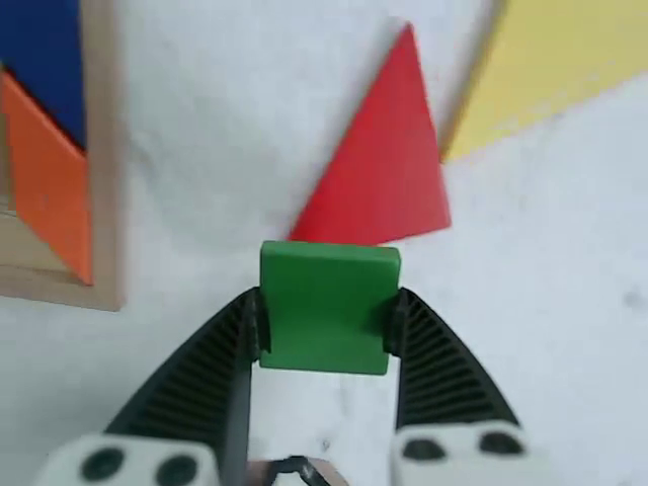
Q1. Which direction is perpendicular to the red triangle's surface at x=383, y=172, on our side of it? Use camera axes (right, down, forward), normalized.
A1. x=-0.08, y=0.36, z=-0.93

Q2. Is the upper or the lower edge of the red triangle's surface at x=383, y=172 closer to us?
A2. the upper edge

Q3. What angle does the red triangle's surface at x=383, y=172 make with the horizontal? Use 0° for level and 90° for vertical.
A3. 3°

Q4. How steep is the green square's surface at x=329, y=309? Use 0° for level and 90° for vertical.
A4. 5°

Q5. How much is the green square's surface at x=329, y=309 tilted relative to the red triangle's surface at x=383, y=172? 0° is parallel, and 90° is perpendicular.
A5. 4°

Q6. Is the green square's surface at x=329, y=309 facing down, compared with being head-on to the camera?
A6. yes

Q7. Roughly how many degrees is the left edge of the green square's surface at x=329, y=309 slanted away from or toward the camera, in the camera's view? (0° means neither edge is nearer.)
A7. 3° away from the camera

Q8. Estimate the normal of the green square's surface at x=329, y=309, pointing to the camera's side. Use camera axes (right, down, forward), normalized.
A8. x=-0.06, y=0.42, z=-0.90

